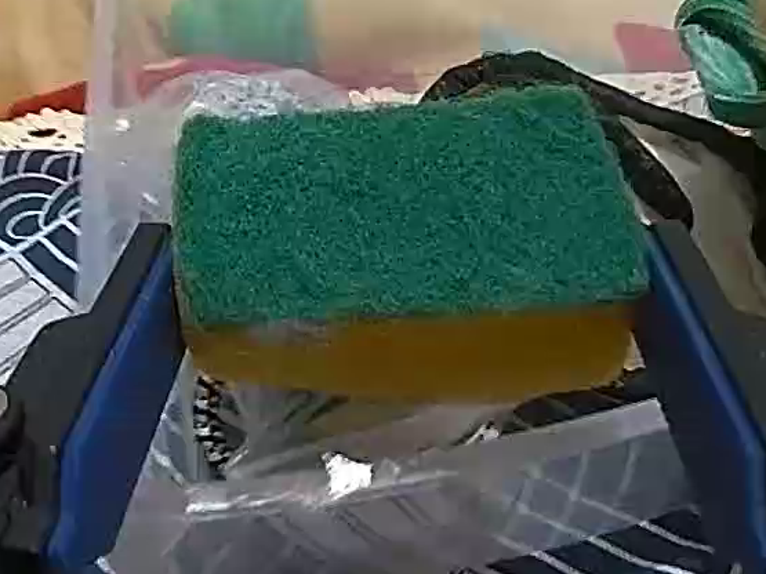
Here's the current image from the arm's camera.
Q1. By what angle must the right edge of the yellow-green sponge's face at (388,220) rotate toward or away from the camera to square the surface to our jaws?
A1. turn it 6° toward the camera

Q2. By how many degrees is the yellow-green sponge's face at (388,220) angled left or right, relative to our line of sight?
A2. 6° right

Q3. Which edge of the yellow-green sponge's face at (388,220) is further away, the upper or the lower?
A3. the upper edge

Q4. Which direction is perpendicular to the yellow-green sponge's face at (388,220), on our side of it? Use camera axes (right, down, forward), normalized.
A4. [0.09, -0.44, -0.89]

